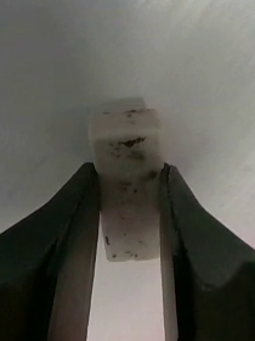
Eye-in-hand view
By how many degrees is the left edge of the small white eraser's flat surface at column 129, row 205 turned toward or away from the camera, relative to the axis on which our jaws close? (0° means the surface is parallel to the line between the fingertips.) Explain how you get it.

Normal (right, down, forward): x=0.11, y=0.54, z=-0.83
Line between the fingertips: x=1.00, y=0.01, z=-0.05
Result: 9 degrees toward

